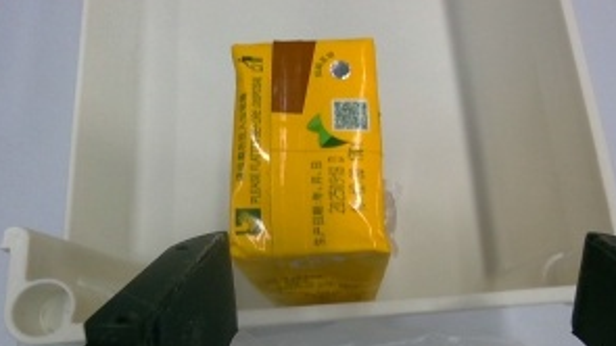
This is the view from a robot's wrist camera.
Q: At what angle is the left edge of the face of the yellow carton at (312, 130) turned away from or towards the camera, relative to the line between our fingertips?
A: towards by 3 degrees
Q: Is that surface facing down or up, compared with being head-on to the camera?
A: up
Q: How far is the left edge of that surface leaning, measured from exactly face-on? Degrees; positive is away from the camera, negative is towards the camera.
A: 4
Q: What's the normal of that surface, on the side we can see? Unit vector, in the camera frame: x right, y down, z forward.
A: x=-0.08, y=-0.45, z=-0.89
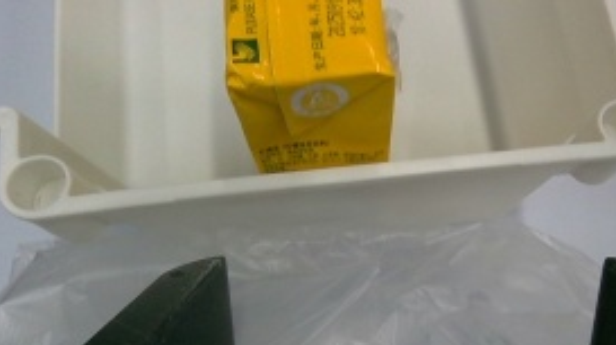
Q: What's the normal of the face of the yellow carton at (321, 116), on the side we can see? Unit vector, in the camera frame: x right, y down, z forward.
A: x=0.06, y=0.87, z=-0.49
